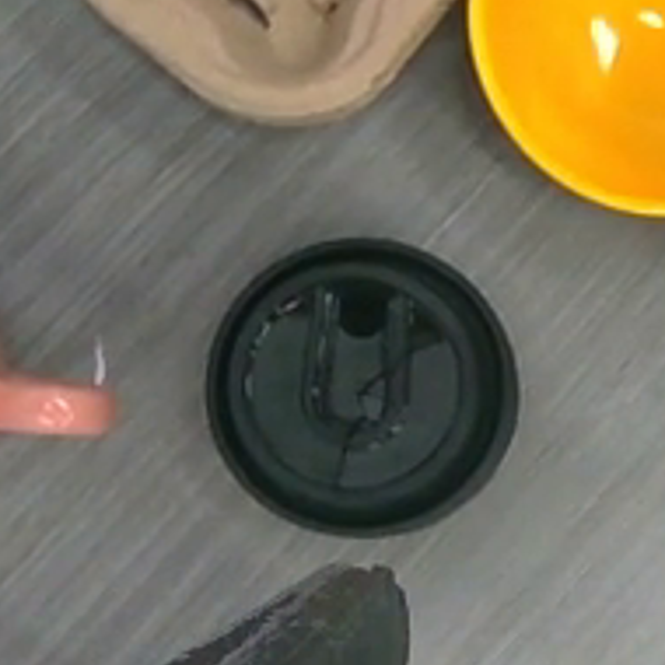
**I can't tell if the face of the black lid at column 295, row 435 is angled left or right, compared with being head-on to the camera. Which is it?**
left

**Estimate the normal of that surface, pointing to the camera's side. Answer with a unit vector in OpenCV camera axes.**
(-0.18, -0.11, -0.98)

